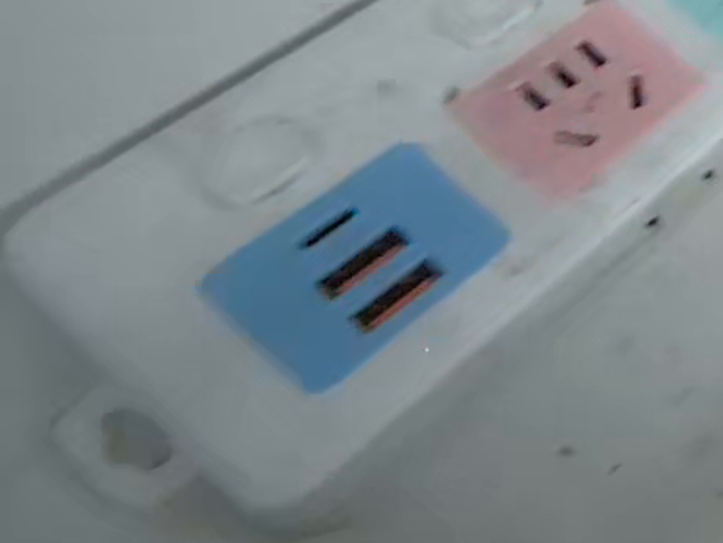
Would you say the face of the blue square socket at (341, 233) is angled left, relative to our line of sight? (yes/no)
yes
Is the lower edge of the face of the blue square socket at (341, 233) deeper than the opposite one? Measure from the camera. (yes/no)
no
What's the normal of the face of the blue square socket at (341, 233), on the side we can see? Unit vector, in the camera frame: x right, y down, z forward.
x=-0.25, y=-0.34, z=-0.91
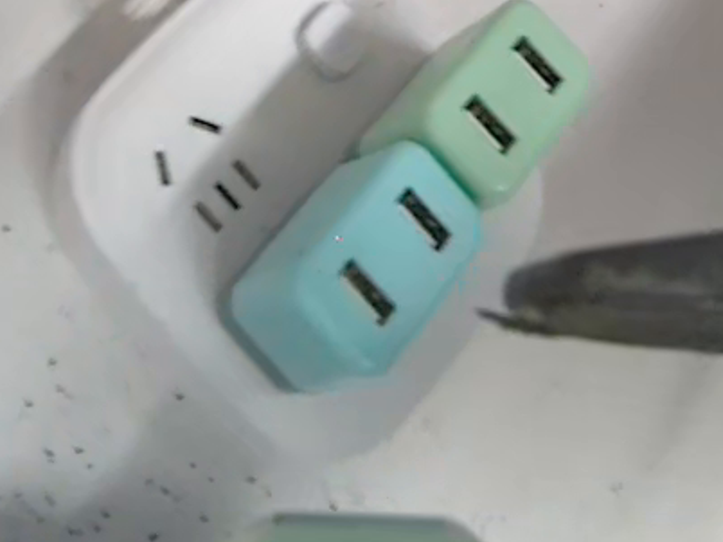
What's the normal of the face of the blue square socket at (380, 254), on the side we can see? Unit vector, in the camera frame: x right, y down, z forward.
x=0.42, y=-0.08, z=-0.90
